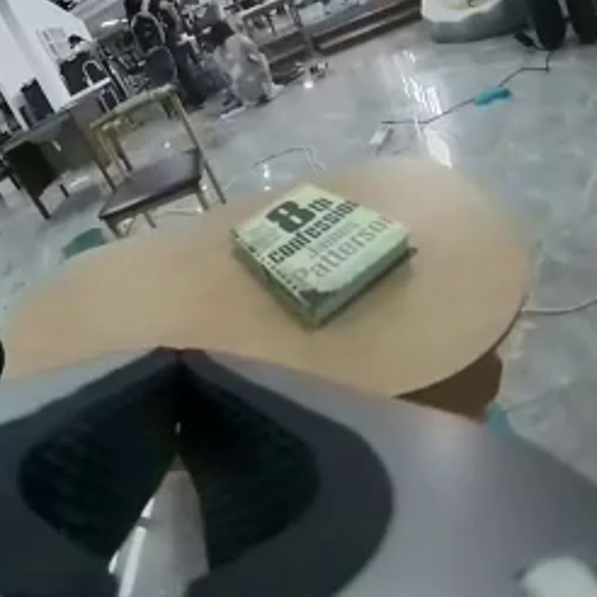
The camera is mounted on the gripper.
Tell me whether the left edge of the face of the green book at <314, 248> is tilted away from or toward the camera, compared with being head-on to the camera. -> away
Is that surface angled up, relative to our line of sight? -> yes
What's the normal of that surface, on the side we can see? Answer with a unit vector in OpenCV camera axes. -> (-0.28, -0.65, -0.70)
